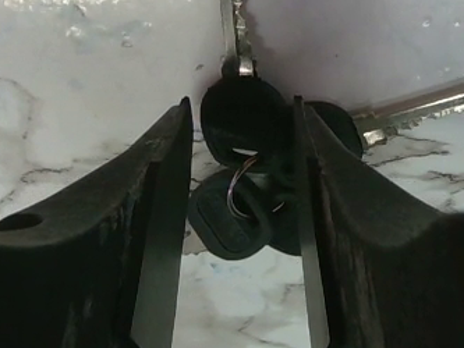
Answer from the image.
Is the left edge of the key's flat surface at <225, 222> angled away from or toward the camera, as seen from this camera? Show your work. Normal (right, down, forward): x=-0.31, y=0.48, z=-0.82
Result: away from the camera
